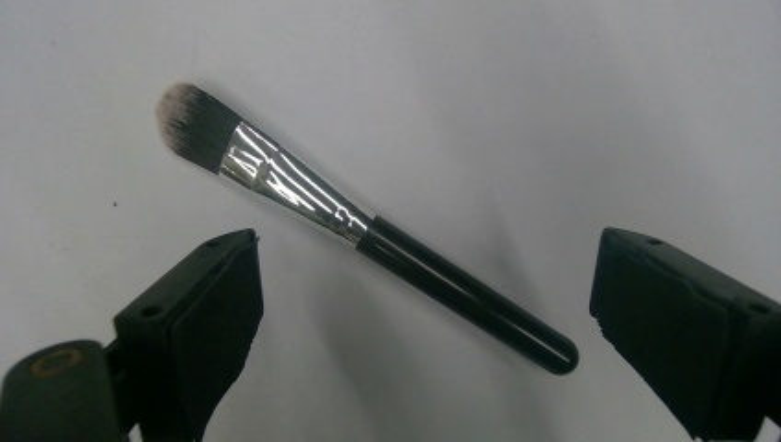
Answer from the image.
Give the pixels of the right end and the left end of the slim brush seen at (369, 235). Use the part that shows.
(575, 364) and (158, 101)
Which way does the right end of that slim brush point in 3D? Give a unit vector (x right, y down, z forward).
(0.84, 0.53, 0.02)
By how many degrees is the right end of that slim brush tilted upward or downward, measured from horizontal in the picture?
Down by 32°
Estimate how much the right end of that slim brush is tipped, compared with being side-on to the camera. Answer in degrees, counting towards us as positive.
0
